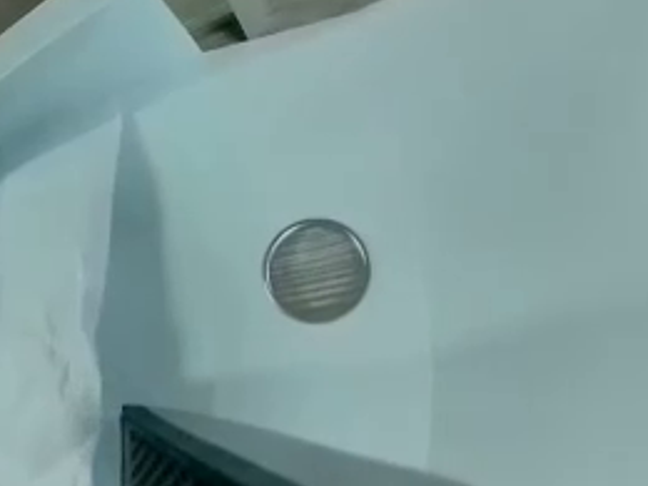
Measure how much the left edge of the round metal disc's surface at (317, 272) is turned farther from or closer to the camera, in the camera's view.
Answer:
3 deg farther
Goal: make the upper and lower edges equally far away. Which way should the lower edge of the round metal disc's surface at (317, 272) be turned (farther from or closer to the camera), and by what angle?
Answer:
turn it 10 deg farther from the camera
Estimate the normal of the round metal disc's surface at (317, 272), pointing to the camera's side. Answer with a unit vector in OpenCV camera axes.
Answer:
(-0.04, -0.24, -0.97)
